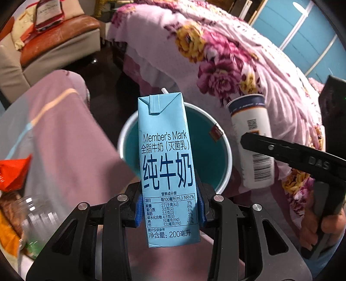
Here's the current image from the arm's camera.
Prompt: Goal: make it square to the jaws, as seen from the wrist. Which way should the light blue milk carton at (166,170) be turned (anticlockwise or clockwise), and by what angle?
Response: Turn it clockwise by 5°

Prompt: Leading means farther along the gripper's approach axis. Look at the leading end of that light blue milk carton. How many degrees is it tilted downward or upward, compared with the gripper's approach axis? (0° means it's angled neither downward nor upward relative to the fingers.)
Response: Upward by 58°

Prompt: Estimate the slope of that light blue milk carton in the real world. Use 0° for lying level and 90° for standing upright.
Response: 7°

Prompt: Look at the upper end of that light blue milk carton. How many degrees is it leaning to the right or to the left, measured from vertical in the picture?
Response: To the left by 4°

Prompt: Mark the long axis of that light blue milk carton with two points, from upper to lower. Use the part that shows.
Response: (162,93) and (171,246)

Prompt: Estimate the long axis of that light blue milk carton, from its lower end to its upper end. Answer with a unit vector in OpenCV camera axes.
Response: x=-0.07, y=-0.95, z=0.29

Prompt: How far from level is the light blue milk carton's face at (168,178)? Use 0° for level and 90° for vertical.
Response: 17°

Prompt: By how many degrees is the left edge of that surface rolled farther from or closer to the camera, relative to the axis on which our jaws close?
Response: Farther from the camera by 1°

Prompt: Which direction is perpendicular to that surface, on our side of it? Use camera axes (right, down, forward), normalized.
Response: x=0.02, y=-0.29, z=-0.96

